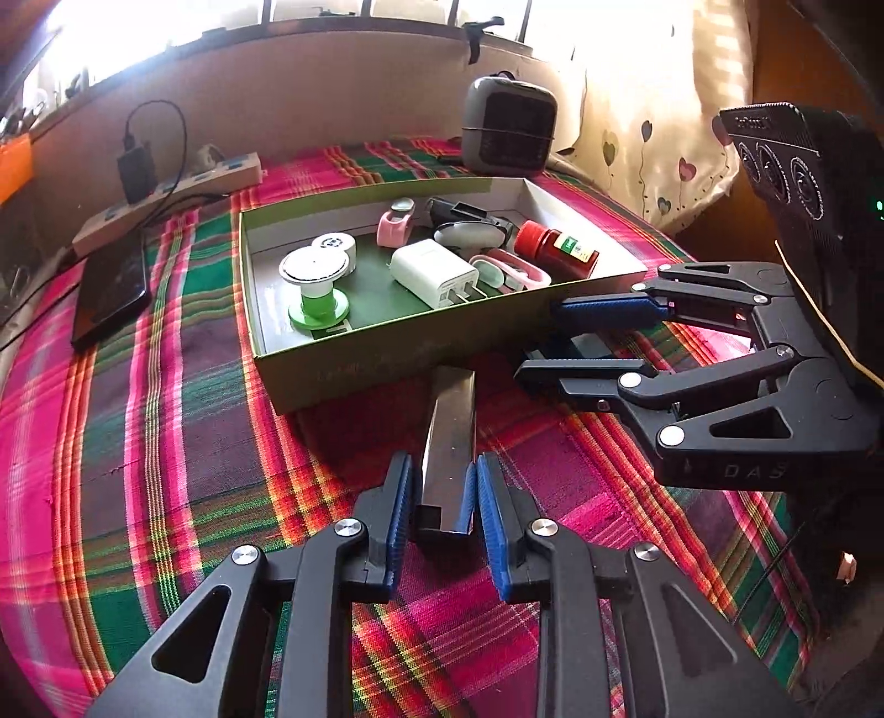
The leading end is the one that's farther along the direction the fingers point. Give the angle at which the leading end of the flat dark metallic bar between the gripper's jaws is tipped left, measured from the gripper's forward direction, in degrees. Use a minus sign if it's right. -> -6
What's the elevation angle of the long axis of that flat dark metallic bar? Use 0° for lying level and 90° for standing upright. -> 0°
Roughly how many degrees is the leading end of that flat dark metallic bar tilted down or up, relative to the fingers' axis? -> 36° up
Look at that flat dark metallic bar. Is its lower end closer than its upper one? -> yes
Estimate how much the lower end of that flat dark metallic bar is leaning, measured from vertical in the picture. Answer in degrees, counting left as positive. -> 5
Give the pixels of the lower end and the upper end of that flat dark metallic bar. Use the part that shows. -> (442, 540) and (456, 367)
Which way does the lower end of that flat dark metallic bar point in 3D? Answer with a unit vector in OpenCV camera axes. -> x=-0.08, y=0.74, z=-0.66
